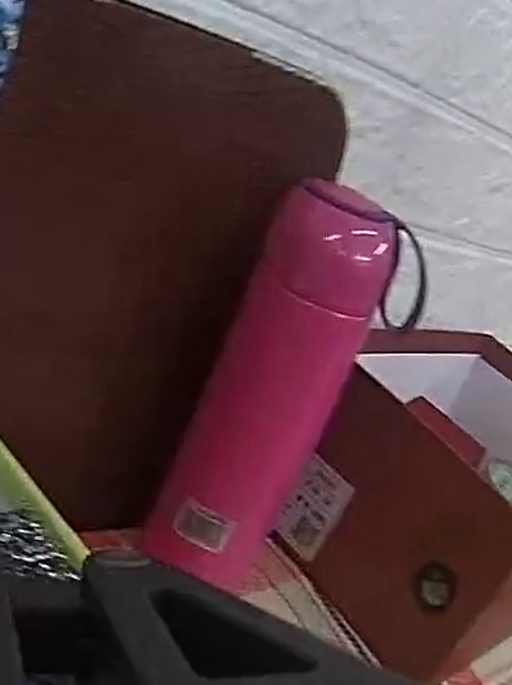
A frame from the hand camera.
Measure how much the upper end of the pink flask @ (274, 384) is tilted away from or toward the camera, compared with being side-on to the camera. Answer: 20° toward.
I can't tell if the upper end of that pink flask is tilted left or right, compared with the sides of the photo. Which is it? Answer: Right.
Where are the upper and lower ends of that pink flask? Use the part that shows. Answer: (348, 189) and (183, 572)
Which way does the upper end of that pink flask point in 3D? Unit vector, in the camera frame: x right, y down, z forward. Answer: [0.37, -0.88, -0.30]
